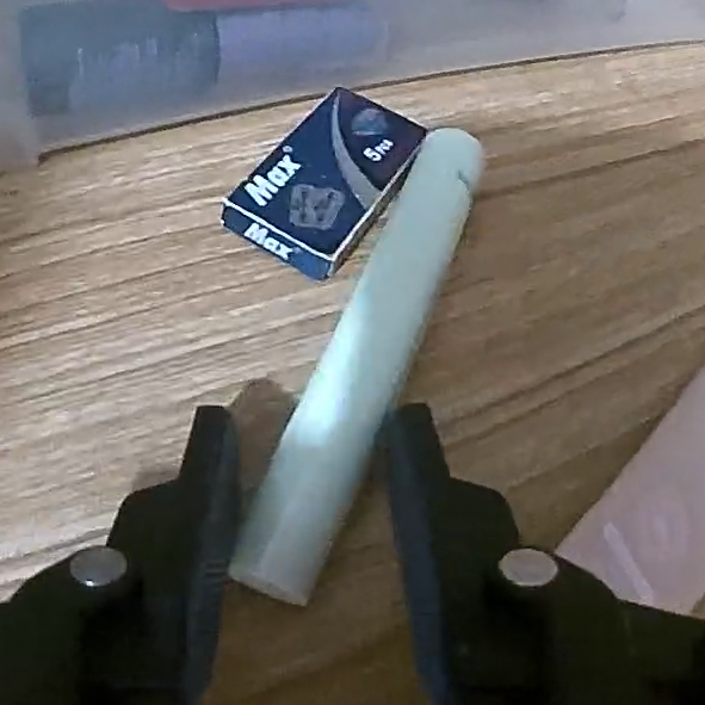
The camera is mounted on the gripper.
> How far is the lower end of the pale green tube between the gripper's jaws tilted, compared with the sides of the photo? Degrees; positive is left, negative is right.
24
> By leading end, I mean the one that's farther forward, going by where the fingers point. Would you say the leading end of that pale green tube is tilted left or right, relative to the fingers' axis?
Right.
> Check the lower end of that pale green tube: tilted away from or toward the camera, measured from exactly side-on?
Toward the camera.
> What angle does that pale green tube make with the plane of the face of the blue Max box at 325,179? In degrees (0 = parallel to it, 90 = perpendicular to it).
1 deg.
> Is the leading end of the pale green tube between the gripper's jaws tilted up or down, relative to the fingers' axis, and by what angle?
Up by 38 deg.
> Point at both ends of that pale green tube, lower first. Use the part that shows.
260,592 and 465,132
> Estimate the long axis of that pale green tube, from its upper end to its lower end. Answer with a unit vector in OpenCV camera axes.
[-0.37, 0.81, -0.46]
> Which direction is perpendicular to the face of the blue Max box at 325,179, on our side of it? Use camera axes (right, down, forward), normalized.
[0.14, -0.43, -0.89]
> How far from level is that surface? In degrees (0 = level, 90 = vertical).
2 deg.
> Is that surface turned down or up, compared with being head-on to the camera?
Up.
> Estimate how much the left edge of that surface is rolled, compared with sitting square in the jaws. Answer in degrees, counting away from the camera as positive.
-5
